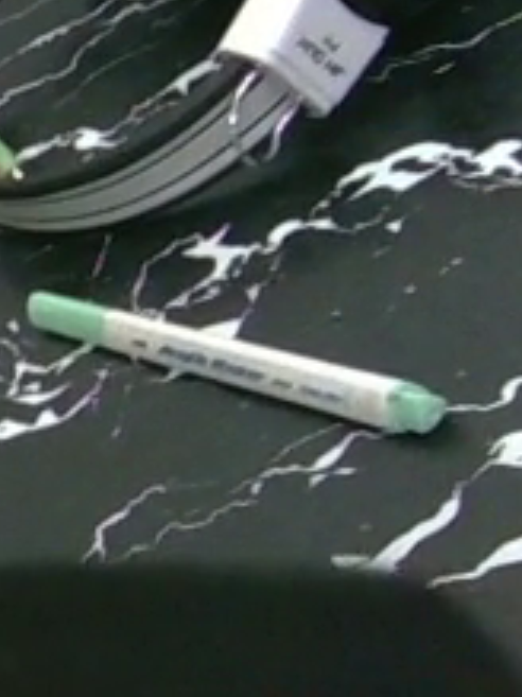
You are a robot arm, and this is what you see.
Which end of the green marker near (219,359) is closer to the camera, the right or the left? the right end
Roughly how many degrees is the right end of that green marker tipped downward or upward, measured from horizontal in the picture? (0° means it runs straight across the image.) 15 degrees downward
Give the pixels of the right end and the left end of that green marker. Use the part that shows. (443,419) and (28,307)
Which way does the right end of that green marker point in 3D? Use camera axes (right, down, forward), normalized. (0.77, 0.22, -0.60)
